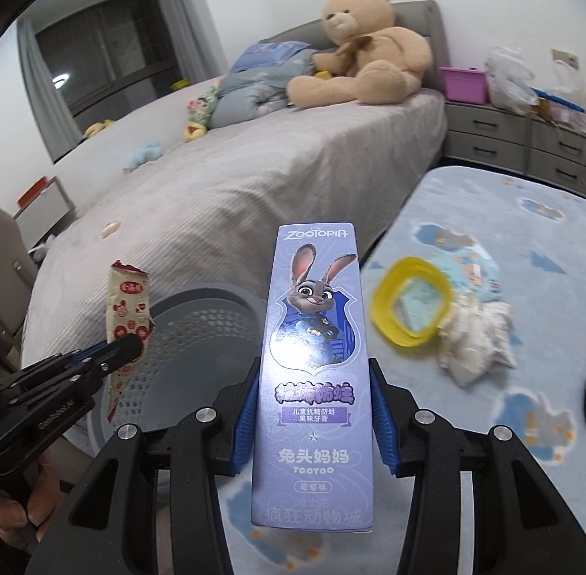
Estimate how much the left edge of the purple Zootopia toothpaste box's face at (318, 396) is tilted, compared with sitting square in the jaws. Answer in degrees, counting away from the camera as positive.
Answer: 3
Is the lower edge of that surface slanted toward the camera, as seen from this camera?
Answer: Yes.
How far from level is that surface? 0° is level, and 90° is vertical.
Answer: 13°.
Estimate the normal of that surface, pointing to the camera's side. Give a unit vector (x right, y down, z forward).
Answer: [-0.12, -0.60, -0.79]
